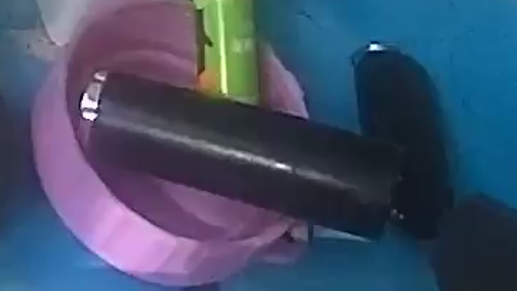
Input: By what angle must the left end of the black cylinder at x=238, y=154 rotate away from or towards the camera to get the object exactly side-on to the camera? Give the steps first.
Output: Ends: left x=78, y=110; right x=396, y=198
Axis, right to left (right, down, forward): x=-0.97, y=-0.26, z=0.01
Result: Turn it towards the camera by 2 degrees.
